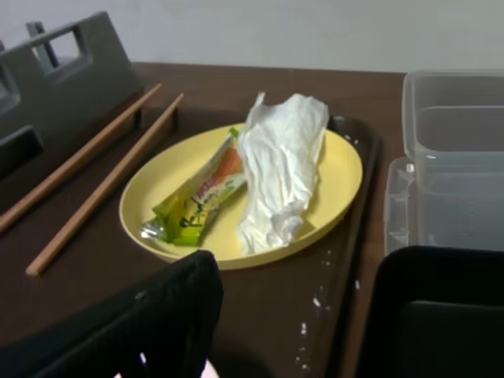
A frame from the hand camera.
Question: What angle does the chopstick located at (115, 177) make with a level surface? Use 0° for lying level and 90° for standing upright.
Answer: 3°

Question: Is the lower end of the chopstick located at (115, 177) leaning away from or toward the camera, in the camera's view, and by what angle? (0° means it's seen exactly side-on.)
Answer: 44° toward

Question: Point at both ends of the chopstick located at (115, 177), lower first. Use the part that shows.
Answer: (29, 275) and (184, 96)

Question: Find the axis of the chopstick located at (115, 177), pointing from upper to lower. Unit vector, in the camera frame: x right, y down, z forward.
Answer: x=-0.25, y=0.64, z=-0.73

